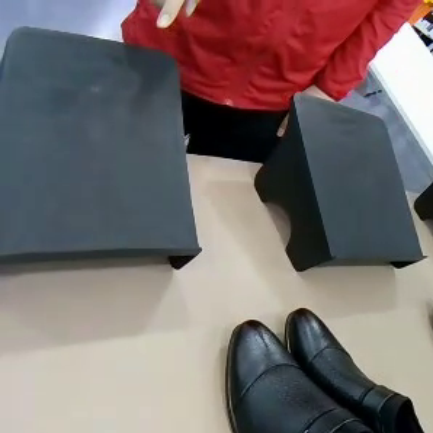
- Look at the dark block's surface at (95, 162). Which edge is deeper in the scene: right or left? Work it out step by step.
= Normal (right, down, forward): [0.55, -0.40, -0.73]
Result: right
